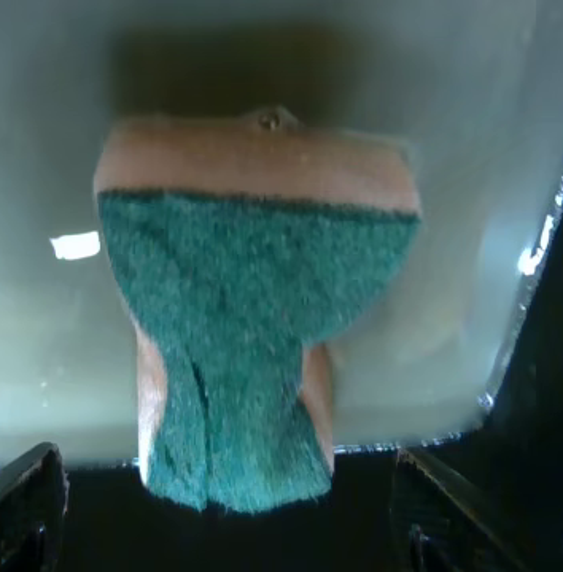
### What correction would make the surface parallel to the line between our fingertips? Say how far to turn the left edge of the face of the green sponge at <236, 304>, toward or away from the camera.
turn it 2 degrees toward the camera

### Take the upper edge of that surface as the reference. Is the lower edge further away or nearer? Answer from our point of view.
further away

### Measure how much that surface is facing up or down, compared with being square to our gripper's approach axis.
10 degrees down

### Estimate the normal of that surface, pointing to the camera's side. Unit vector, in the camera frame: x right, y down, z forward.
x=0.04, y=0.57, z=-0.82

